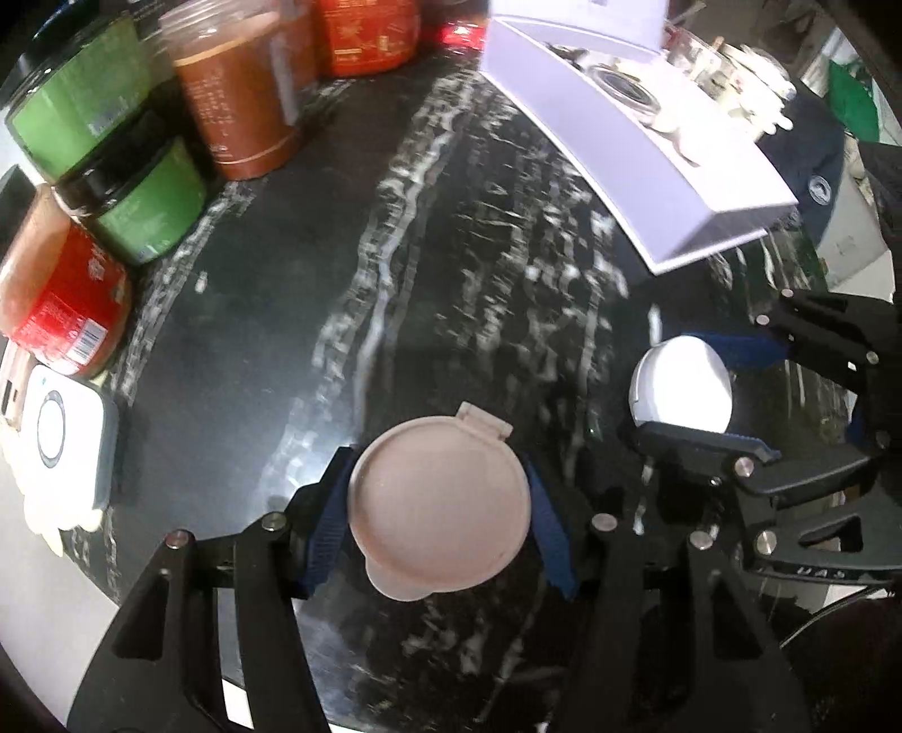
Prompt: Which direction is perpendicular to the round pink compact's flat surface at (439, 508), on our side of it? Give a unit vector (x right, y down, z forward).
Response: x=0.07, y=-0.34, z=-0.94

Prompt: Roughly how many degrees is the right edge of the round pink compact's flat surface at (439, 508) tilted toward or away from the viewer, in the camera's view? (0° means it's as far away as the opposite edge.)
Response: Away by 2°.

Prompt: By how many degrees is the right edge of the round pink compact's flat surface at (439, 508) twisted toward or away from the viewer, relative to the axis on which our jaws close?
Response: Away by 2°.

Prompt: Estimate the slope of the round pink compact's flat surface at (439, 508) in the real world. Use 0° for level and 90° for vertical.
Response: 5°.

